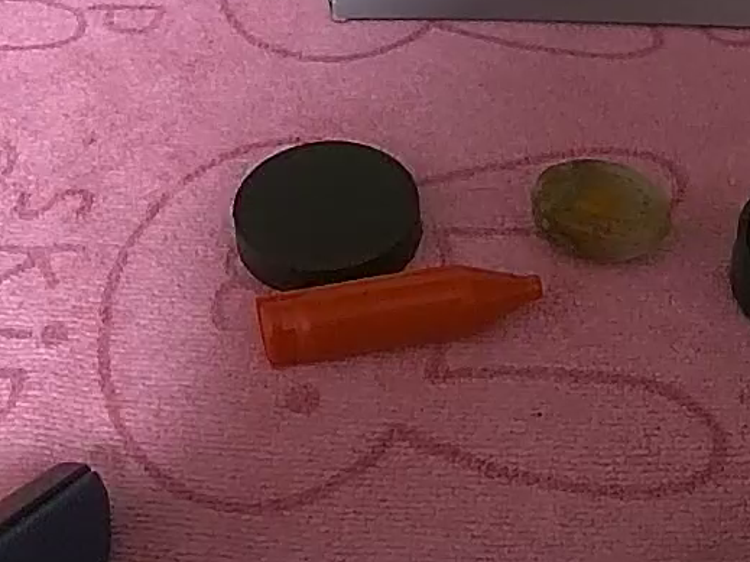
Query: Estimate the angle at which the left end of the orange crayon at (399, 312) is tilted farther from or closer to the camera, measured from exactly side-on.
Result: closer by 7 degrees
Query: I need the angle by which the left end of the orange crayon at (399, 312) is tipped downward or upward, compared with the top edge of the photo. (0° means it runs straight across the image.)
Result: down by 10 degrees
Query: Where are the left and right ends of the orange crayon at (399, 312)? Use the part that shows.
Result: (257, 336) and (542, 287)
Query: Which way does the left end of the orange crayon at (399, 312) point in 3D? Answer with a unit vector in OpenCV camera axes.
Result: (-0.98, 0.17, -0.11)
